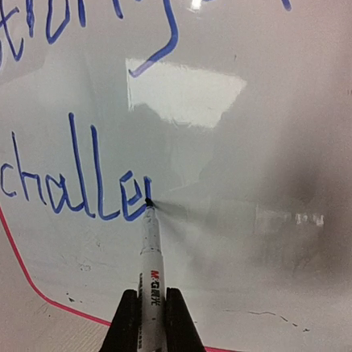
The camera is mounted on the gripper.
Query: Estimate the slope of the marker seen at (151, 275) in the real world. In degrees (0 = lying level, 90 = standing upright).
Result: 28 deg
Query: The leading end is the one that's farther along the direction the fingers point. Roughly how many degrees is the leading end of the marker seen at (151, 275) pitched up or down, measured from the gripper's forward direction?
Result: down by 1 deg
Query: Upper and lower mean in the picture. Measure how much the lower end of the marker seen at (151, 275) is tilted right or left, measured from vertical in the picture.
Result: right by 1 deg
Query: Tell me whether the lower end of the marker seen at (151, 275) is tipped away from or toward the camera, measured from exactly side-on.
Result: toward
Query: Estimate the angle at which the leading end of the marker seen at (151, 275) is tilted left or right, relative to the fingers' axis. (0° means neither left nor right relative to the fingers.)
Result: left by 1 deg
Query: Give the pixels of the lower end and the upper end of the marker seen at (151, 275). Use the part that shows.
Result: (152, 351) and (150, 198)
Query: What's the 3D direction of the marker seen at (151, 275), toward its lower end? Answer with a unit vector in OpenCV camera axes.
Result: x=0.09, y=0.48, z=-0.87
